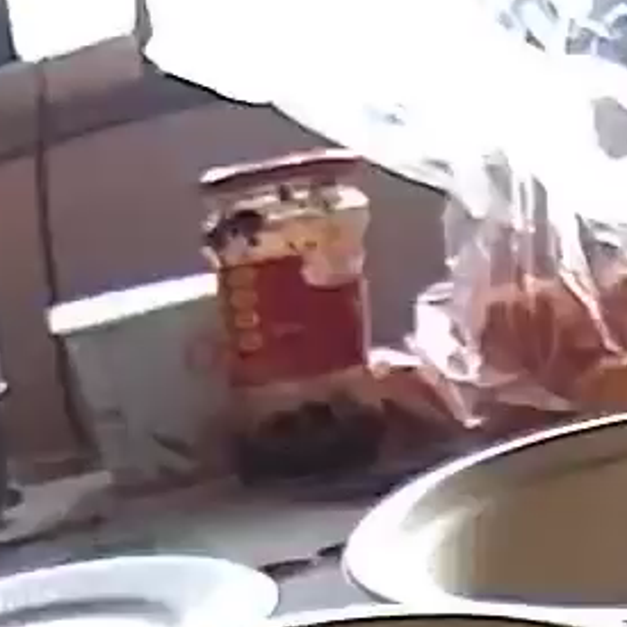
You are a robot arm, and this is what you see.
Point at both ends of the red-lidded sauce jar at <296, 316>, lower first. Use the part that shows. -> <311, 478> and <285, 154>
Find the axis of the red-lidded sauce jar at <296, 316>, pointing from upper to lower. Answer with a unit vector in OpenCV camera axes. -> [0.12, 0.99, 0.07]
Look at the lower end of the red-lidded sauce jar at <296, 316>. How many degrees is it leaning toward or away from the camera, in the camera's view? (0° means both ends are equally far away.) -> 4° away
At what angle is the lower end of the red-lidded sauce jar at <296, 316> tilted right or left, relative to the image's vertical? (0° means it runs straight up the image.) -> 5° right
